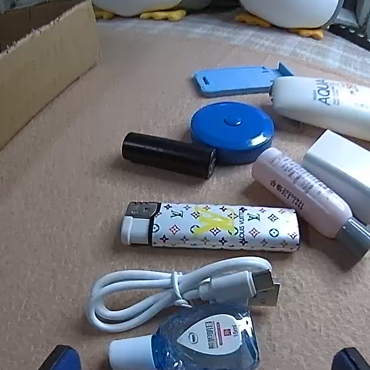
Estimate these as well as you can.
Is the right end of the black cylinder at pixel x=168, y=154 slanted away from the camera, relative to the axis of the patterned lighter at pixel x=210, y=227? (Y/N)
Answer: N
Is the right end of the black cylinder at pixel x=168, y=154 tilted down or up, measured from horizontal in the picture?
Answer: down
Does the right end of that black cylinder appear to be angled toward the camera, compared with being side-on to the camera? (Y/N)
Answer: Y
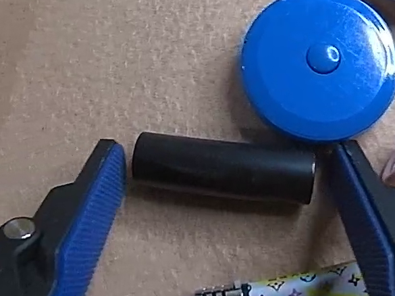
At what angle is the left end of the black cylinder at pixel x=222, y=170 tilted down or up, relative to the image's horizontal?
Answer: 6 degrees up
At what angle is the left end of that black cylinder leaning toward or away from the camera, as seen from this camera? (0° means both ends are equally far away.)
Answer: 7 degrees away from the camera
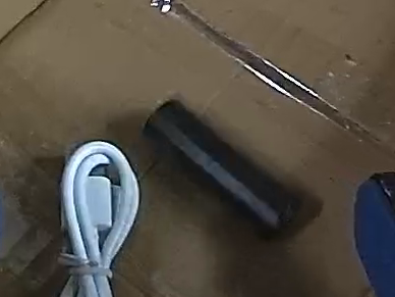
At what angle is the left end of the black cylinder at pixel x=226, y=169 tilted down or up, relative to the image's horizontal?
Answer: 39 degrees up
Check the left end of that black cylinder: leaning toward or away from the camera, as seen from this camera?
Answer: away from the camera
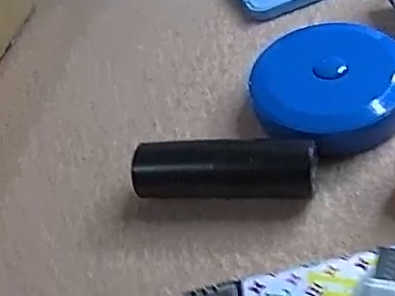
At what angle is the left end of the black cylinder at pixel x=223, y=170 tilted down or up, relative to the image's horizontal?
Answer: 0 degrees
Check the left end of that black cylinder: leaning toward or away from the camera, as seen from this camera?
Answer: away from the camera
